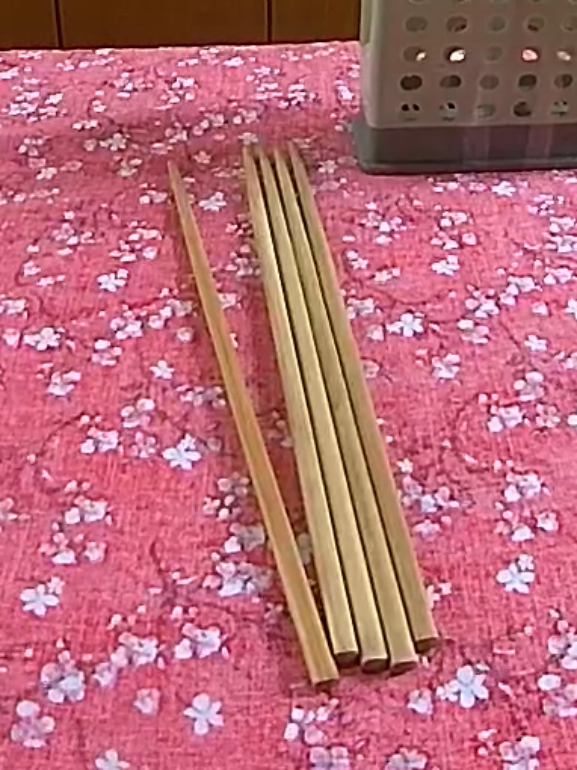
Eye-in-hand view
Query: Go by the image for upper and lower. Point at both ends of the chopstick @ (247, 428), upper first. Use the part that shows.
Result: (171, 164) and (328, 686)
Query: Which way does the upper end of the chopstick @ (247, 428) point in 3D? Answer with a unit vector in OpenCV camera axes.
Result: (-0.24, -0.68, 0.69)
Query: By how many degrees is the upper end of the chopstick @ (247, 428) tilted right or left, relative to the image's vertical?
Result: Left by 17 deg
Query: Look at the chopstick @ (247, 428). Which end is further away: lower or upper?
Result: Upper
